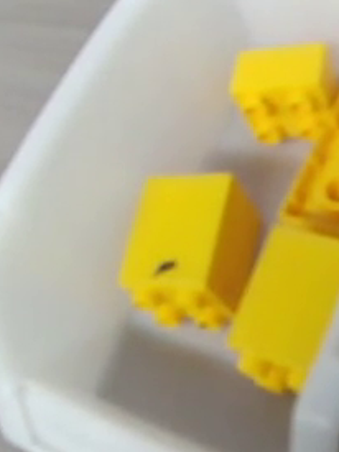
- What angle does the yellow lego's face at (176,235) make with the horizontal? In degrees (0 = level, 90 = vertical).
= 1 degree
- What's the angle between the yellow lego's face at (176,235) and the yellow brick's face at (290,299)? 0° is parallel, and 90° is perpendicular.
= 3 degrees
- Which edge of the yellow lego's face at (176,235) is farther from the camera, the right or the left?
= left
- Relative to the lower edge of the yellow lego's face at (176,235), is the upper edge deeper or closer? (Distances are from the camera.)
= deeper
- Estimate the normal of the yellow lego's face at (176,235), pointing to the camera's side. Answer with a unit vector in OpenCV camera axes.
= [-0.42, -0.44, -0.79]
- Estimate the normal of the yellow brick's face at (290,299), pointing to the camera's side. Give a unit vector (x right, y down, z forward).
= [-0.47, -0.42, -0.78]
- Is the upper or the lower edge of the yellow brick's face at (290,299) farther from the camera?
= upper
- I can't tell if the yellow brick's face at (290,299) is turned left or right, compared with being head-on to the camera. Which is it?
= left
